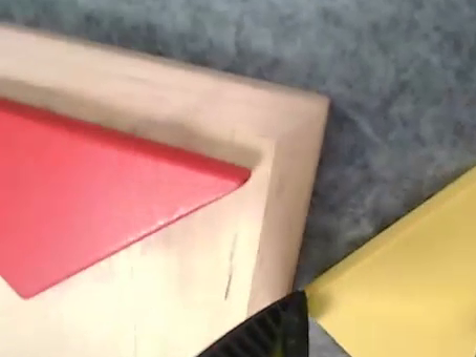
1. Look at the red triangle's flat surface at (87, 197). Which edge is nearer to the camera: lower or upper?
Upper
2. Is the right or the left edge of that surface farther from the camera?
Left
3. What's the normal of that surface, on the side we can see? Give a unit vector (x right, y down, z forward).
(-0.26, 0.28, -0.92)
